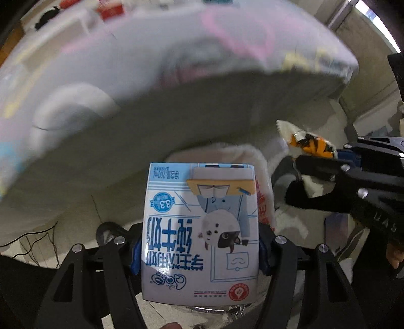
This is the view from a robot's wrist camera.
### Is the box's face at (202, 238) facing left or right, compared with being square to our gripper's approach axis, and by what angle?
left by 2 deg

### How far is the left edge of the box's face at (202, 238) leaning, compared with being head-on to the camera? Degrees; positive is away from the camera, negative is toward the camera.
-1

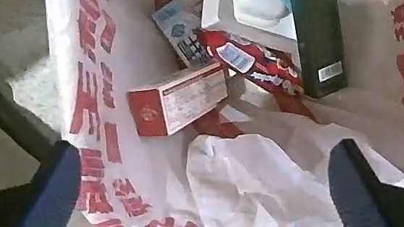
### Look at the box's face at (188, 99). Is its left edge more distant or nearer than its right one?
nearer

